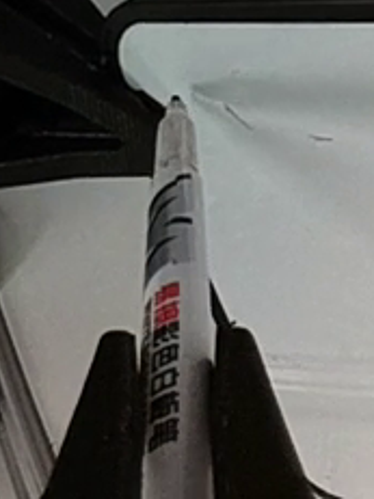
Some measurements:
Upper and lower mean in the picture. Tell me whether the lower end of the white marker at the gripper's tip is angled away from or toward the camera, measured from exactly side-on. toward the camera
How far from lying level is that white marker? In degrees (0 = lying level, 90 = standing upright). 25 degrees
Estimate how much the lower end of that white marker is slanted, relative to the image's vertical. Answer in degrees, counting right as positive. 1
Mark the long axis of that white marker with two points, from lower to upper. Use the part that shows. (179, 498) and (175, 98)
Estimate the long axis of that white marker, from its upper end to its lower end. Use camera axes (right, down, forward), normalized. [0.02, 0.60, -0.80]
